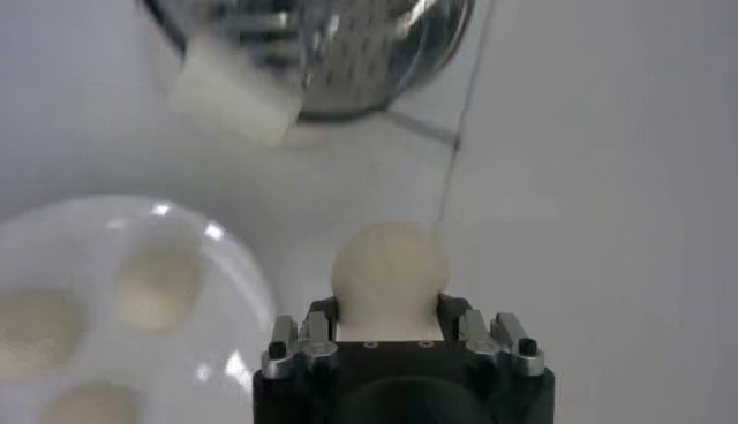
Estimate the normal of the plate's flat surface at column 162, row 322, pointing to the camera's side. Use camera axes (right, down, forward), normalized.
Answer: (0.46, -0.01, -0.89)
